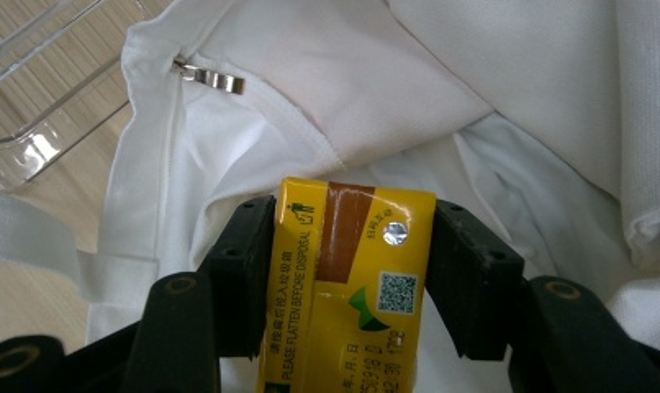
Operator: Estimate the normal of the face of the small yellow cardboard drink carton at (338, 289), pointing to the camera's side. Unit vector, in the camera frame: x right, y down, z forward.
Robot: (0.07, 0.02, -1.00)
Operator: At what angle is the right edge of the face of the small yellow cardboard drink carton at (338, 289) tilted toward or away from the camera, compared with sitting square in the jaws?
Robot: 1 degree away
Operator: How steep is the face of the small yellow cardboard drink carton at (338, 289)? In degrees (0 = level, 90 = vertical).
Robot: 6 degrees
